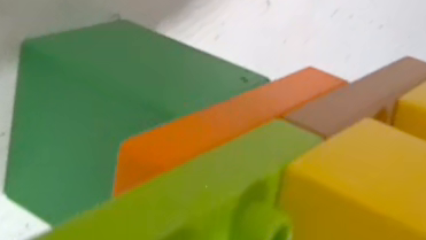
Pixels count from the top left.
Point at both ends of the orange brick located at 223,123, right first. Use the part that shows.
340,72 and 107,173
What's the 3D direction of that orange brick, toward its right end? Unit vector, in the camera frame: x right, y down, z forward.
(0.68, -0.27, 0.68)
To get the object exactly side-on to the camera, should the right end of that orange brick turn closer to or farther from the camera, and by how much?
turn it 45 degrees closer to the camera
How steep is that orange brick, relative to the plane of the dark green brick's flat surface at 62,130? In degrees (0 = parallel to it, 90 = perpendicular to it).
71 degrees
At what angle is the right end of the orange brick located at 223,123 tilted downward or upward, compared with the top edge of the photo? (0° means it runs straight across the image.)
23 degrees up
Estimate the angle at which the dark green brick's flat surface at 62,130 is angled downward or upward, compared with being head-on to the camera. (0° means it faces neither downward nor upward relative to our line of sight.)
19 degrees down
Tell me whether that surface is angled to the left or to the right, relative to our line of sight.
left
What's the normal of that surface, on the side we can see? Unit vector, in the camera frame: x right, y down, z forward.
(-0.40, 0.27, -0.87)
